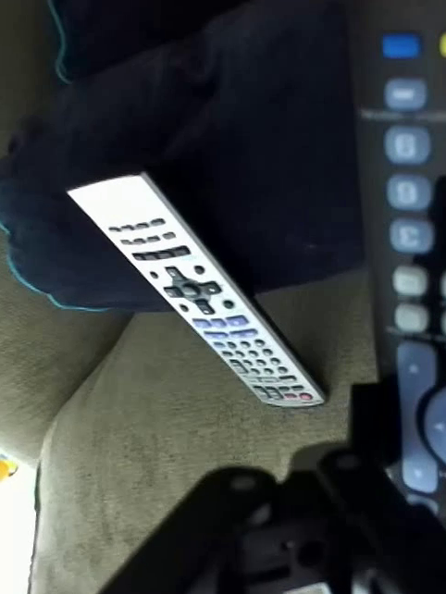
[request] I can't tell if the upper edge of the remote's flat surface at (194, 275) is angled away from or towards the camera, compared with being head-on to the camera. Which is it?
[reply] towards
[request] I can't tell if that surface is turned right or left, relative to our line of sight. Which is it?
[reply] left
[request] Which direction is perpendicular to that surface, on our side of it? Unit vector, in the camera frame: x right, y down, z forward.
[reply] [-0.35, 0.75, -0.56]
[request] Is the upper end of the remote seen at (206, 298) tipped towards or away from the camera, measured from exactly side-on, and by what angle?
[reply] 32° towards
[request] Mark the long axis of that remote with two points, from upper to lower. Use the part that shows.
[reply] (92, 171) and (310, 413)
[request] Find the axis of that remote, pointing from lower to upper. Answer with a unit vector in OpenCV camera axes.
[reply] [-0.56, -0.65, -0.51]
